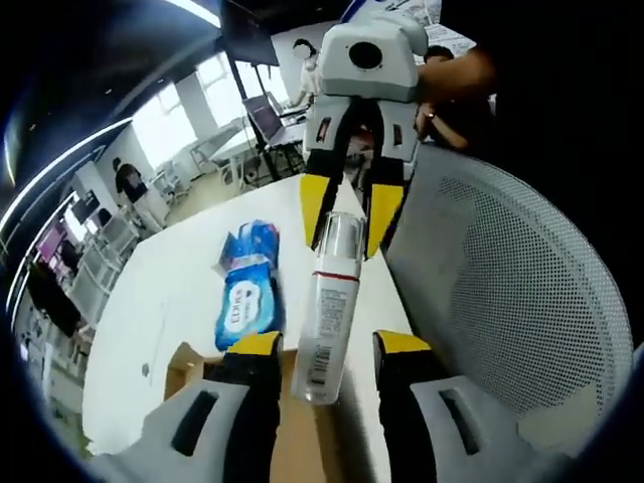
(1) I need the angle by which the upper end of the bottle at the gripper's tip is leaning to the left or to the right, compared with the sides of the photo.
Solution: right by 8°
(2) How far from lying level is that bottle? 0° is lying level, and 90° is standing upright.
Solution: 25°
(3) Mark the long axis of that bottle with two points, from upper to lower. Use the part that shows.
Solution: (343,212) and (315,404)
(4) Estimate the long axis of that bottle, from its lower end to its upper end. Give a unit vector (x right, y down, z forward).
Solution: (0.15, -0.94, 0.31)
